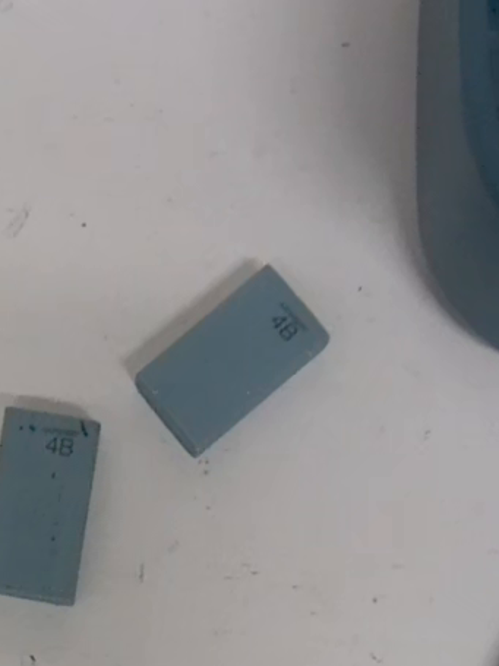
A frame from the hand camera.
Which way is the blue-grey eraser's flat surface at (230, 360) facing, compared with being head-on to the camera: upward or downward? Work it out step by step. Normal (right, down, forward): x=0.12, y=-0.35, z=-0.93
Result: upward
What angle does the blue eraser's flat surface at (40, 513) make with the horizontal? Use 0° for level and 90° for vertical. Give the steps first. Normal (right, down, forward): x=0.13, y=-0.38, z=-0.91
Up: x=0.16, y=-0.37, z=-0.92
Result: 2 degrees
